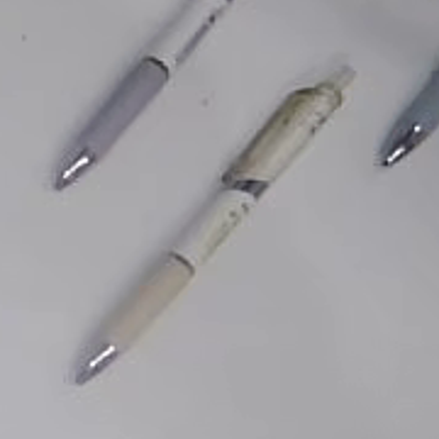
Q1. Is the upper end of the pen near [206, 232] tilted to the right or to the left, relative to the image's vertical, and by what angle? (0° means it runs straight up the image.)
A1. right by 39 degrees

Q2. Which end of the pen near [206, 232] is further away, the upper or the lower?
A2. upper

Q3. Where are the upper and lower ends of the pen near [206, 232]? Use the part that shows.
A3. [344, 63] and [81, 385]

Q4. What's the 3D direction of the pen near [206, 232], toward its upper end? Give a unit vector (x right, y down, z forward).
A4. [0.56, -0.71, 0.43]

